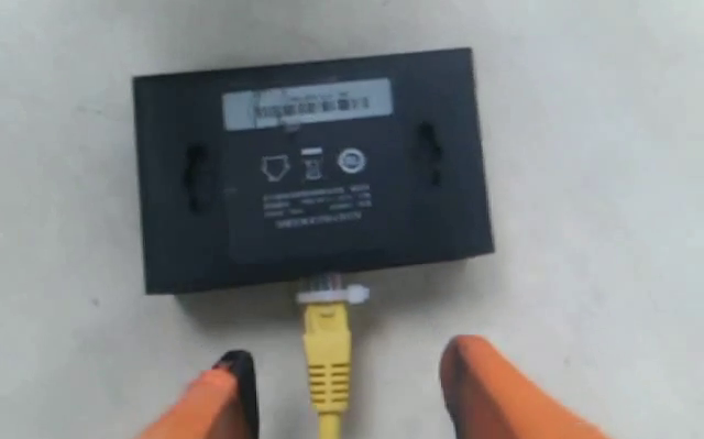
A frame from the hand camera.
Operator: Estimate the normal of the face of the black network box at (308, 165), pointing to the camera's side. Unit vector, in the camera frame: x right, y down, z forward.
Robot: (0.03, -0.13, -0.99)
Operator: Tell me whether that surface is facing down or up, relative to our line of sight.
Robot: up
